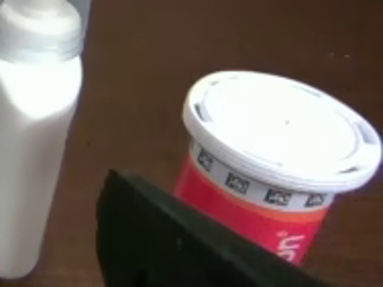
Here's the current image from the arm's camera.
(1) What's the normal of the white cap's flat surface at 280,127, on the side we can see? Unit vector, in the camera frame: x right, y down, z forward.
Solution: [0.18, -0.74, -0.65]
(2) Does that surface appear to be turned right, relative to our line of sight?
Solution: Yes.
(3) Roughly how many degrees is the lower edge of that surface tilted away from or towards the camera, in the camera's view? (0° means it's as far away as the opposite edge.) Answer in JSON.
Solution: {"direction": "towards", "degrees": 51}
